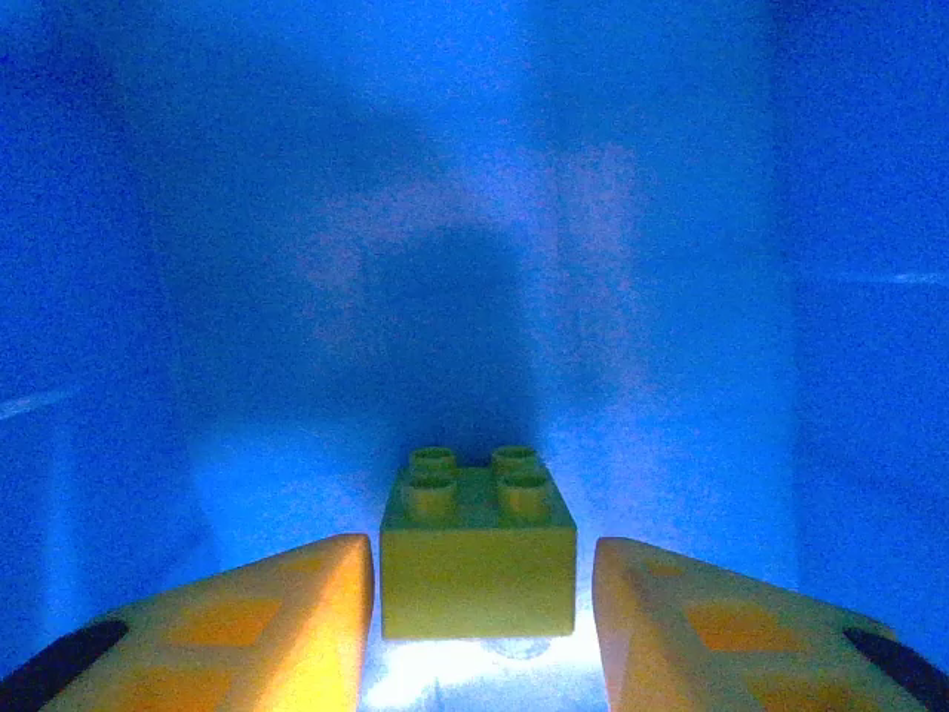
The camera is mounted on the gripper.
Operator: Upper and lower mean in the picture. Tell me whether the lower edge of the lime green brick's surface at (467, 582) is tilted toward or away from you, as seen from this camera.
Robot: away
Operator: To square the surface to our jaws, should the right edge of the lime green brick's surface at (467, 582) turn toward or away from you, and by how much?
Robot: turn it toward me by 3°
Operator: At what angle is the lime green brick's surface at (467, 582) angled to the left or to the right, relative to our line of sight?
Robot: right by 1°
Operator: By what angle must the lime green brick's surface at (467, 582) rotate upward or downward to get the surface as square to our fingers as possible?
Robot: turn it down by 23°
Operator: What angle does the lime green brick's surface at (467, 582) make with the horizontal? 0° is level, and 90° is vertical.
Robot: 6°
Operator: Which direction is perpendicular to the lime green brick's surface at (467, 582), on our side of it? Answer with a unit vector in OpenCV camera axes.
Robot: x=0.03, y=0.07, z=-1.00
